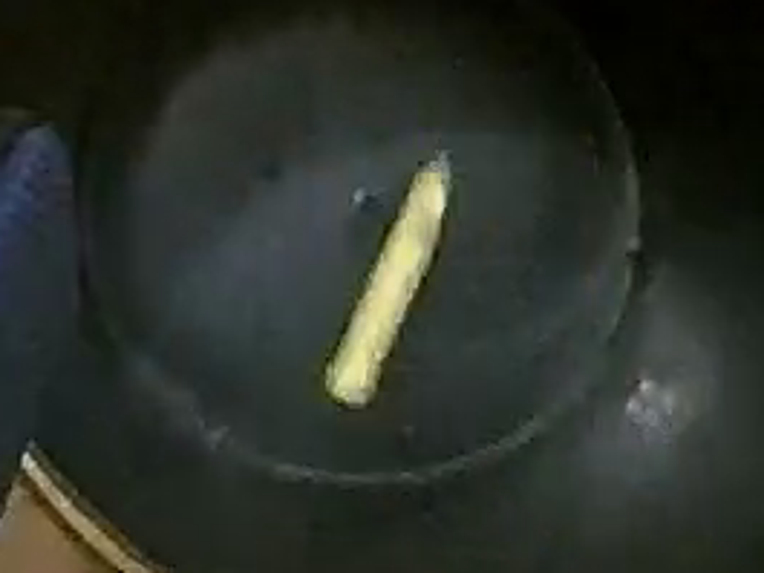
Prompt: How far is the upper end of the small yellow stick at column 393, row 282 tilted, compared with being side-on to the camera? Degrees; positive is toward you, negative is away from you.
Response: -7

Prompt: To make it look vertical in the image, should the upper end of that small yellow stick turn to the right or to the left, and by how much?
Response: Turn it 24° left

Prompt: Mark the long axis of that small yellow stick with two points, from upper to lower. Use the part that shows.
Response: column 447, row 159 and column 338, row 405

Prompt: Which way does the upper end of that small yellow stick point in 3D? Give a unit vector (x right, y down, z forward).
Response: x=0.40, y=-0.91, z=0.11

